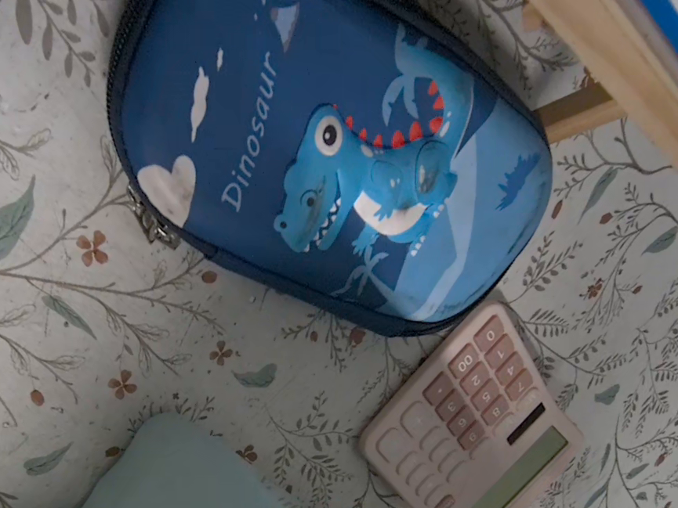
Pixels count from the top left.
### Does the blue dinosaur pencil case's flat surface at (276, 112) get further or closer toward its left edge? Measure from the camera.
Closer.

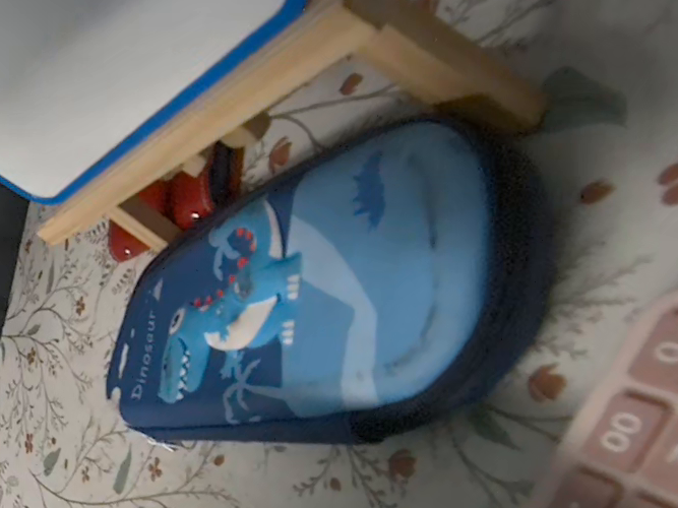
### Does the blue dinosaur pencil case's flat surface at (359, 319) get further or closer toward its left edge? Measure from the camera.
Further.

